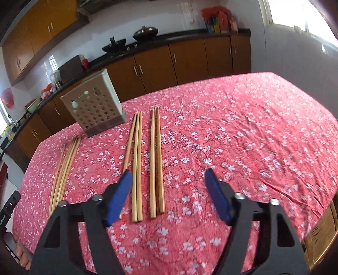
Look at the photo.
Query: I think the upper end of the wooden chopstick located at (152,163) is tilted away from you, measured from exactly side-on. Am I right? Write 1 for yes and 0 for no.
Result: 1
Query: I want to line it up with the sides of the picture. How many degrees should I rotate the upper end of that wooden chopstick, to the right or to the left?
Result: 0 degrees
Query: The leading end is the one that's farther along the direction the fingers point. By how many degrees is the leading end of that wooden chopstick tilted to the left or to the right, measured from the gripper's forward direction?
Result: To the left by 5 degrees
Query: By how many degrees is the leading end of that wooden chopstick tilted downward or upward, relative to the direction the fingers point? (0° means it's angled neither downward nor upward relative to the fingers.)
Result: Upward by 28 degrees
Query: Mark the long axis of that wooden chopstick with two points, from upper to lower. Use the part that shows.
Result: (153,108) and (153,217)
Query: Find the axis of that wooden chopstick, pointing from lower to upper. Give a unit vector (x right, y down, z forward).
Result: (-0.08, -0.68, 0.73)
